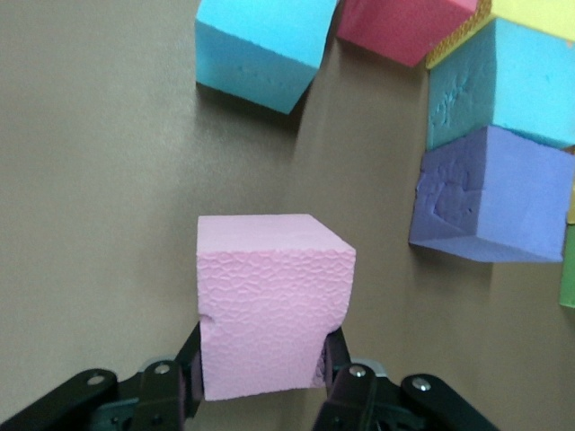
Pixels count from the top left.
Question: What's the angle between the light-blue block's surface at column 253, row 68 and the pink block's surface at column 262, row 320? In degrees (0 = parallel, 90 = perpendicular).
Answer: 68°

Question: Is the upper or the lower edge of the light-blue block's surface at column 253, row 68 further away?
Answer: Lower

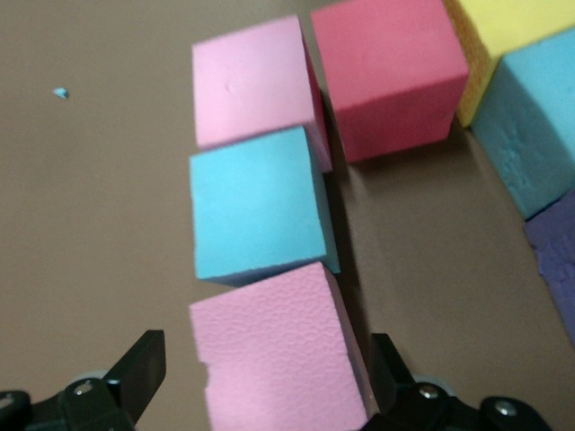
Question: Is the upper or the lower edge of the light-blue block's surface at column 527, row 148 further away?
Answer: Lower

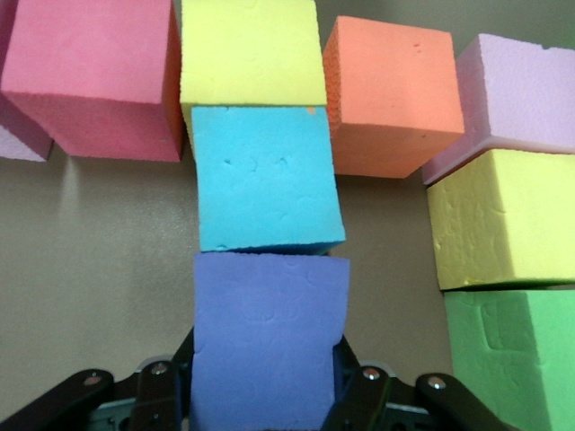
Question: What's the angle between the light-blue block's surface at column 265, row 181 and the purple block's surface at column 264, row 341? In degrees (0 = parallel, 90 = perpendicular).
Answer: 3°

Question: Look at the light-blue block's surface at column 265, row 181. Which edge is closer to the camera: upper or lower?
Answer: Lower

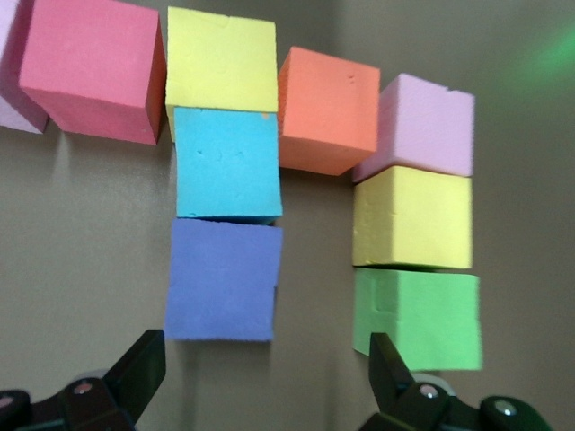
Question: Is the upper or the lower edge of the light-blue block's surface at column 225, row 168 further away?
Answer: Upper

